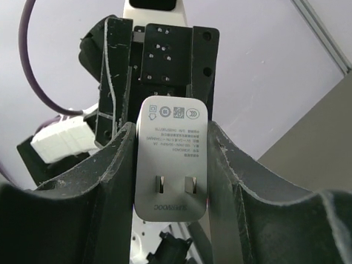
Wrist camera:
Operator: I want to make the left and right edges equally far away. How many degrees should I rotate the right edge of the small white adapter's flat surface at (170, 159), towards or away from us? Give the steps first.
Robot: Normal (right, down, forward): [0.13, -0.17, -0.98]
Result: Turn it towards us by 7 degrees
